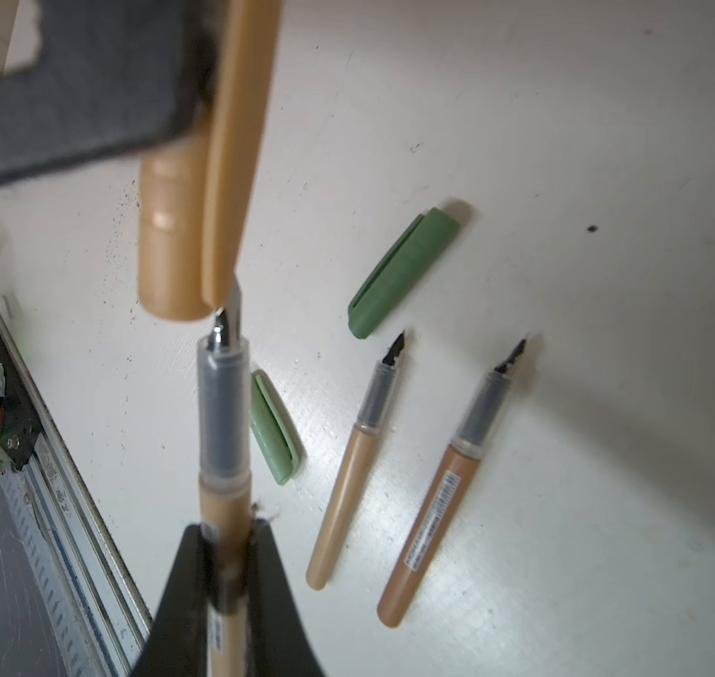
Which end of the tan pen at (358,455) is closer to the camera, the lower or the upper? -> The upper end.
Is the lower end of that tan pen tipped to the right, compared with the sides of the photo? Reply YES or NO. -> NO
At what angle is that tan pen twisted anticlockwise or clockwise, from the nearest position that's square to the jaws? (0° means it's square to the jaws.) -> Clockwise by 14 degrees.
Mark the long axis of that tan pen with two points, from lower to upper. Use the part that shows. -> (315,590) and (398,332)
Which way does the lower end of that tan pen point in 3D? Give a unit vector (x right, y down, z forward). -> [-0.29, 0.95, 0.12]
